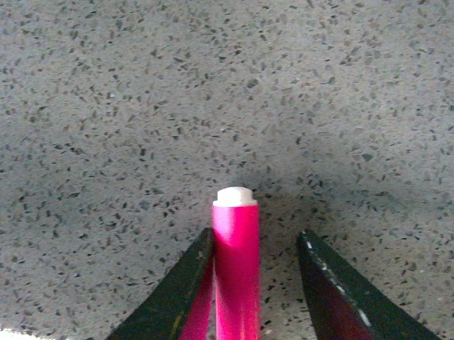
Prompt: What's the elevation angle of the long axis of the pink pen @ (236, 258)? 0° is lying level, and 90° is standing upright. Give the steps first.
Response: Ends: upper (237, 187); lower (235, 339)
Axis, lower to upper (right, down, forward): (0.01, -1.00, 0.01)
Up: (-0.02, -0.09, -1.00)
Result: 4 deg

